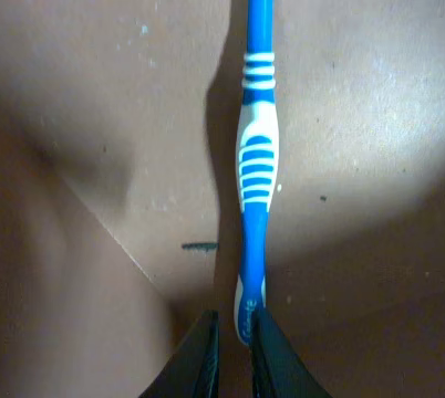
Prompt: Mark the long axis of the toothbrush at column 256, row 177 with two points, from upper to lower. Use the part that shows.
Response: column 260, row 0 and column 253, row 344

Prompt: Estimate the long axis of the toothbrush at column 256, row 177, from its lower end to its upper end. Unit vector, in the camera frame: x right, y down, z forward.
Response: (-0.02, -0.92, -0.40)

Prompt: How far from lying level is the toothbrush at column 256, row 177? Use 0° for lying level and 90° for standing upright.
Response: 9°

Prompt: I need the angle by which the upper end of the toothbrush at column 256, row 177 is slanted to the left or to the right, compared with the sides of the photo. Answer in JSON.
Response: {"direction": "right", "degrees": 1}

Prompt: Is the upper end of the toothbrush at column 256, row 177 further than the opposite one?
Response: nope

